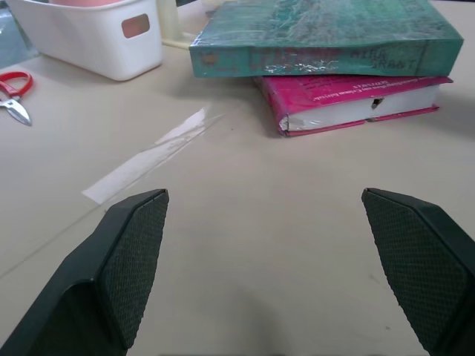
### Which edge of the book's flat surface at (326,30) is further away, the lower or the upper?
upper

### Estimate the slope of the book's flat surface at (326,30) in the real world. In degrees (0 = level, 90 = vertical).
3°

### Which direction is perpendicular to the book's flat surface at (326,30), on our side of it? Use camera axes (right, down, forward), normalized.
(-0.09, -0.72, -0.69)

